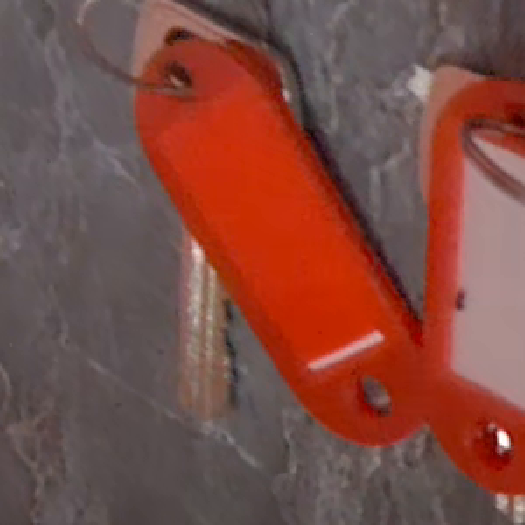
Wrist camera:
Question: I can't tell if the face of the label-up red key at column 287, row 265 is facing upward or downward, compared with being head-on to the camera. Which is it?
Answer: down

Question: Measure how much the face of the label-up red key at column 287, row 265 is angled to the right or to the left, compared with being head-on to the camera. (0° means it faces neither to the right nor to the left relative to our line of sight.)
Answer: left by 44 deg

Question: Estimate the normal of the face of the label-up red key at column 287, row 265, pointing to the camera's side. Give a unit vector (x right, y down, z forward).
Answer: x=-0.68, y=0.29, z=-0.68

